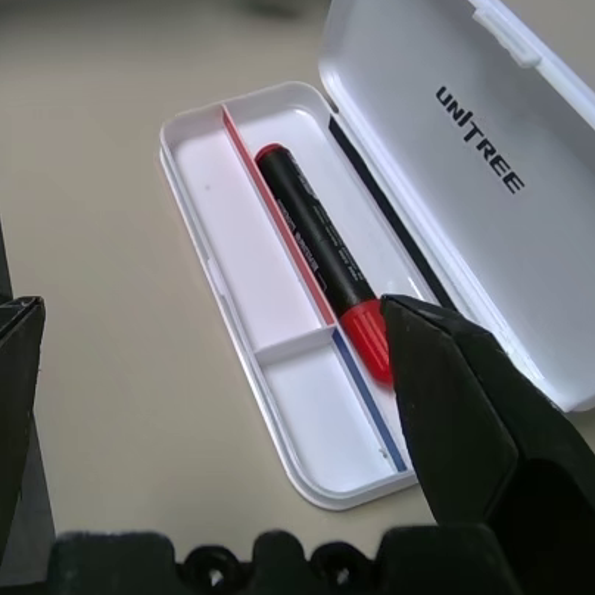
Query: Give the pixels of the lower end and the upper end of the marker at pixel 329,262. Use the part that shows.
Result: 396,382 and 265,146
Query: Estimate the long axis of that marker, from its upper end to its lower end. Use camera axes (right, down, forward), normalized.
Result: (0.40, 0.82, -0.41)
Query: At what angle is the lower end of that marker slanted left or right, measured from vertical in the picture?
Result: 29 deg right
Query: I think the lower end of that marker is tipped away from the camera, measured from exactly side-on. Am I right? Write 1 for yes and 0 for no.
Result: 0
